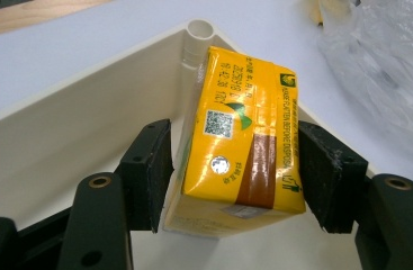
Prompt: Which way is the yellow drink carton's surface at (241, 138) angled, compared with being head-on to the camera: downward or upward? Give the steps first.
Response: Normal (right, down, forward): (0.19, -0.34, -0.92)
Result: upward

